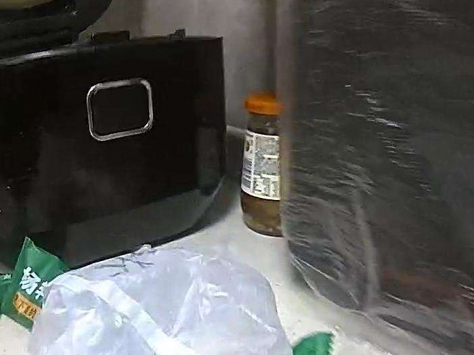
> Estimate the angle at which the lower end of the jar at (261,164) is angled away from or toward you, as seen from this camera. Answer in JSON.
{"direction": "away", "degrees": 12}
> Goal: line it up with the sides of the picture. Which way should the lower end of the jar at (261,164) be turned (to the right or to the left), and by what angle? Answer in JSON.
{"turn": "right", "degrees": 1}
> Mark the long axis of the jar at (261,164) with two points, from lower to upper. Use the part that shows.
(260,235) and (263,93)
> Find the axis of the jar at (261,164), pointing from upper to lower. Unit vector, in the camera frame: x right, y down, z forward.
x=0.01, y=0.97, z=0.23
